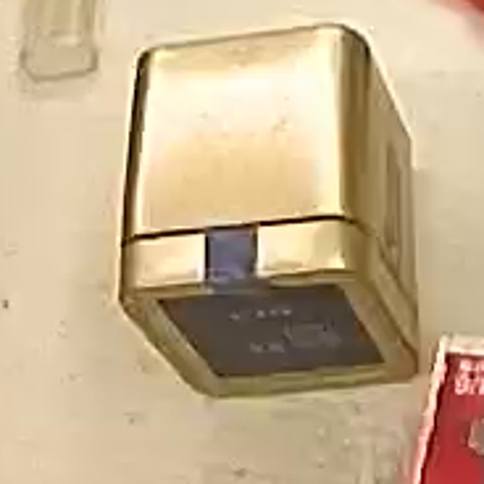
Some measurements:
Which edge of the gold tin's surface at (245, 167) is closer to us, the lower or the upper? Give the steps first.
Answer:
Normal (right, down, forward): x=-0.31, y=-0.50, z=-0.81
Result: lower
